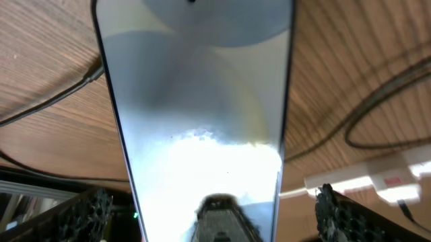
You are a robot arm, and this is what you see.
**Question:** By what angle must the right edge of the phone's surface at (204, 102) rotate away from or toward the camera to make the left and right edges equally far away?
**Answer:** Turn it away from the camera by 3°

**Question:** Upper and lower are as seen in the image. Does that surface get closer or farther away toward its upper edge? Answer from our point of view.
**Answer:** Closer

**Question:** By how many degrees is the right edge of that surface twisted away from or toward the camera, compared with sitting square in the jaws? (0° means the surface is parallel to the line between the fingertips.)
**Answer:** 0°

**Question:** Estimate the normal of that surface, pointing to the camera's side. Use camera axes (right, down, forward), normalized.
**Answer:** x=0.00, y=0.41, z=-0.91

